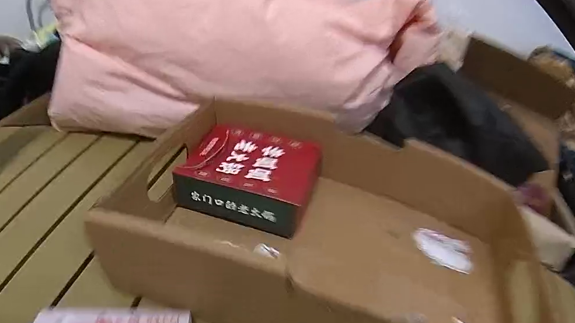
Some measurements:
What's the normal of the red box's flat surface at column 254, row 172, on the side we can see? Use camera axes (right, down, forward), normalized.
[0.10, -0.86, -0.50]
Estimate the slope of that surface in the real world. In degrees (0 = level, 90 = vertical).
1°
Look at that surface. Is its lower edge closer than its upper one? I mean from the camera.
Yep
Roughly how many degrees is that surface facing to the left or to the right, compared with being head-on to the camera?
5° right
